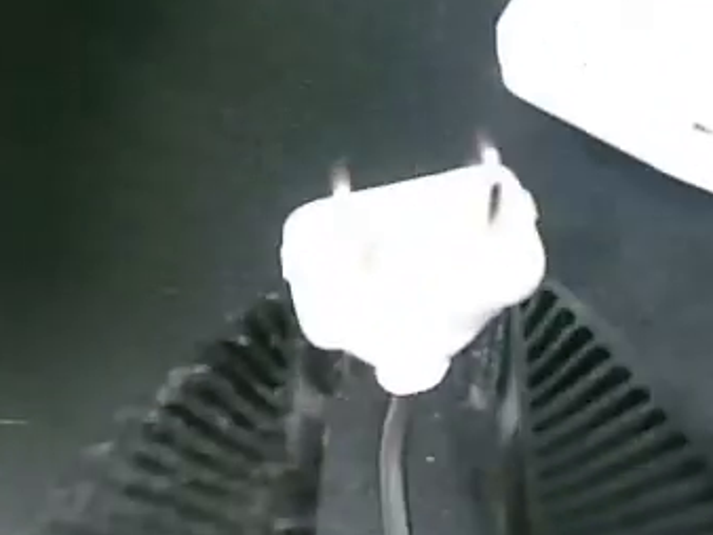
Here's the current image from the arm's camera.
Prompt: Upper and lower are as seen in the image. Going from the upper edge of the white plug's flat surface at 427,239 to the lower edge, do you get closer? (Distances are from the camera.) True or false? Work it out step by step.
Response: Normal (right, down, forward): x=-0.09, y=-0.28, z=-0.96
Result: true

